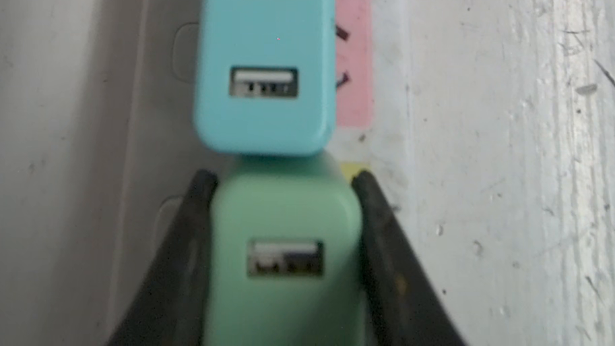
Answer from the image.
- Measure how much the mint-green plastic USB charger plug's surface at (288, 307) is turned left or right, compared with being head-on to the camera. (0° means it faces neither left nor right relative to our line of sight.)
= right by 2°
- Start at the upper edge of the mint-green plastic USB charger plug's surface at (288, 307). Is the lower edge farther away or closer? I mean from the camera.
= farther away
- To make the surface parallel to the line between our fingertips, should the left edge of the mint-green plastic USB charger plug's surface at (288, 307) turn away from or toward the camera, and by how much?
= 0°
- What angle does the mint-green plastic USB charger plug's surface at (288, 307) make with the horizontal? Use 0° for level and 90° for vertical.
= 5°
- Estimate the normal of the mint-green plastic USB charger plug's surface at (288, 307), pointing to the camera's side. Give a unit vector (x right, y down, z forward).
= (0.07, 0.22, -0.97)
